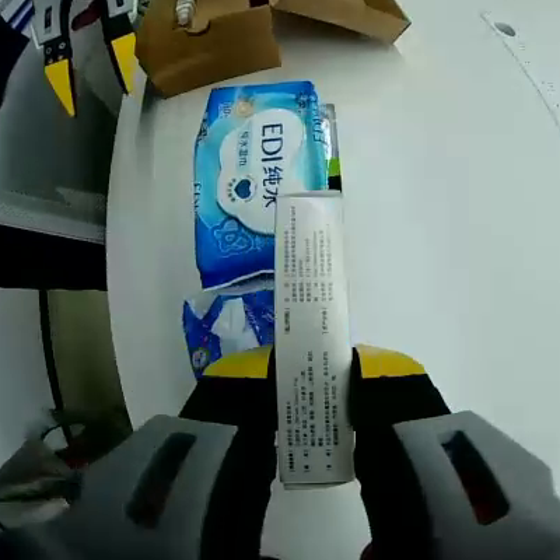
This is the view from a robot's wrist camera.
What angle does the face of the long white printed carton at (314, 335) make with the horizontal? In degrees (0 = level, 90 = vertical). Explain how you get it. Normal (right, down, forward): x=-0.11, y=-0.23, z=-0.97
Up: x=-0.17, y=-0.09, z=-0.98
Result: 9 degrees.
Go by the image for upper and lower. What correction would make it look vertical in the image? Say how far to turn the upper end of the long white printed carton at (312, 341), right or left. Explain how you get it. Ends: upper (307, 191); lower (318, 487)
Result: Turn it right by 2 degrees.
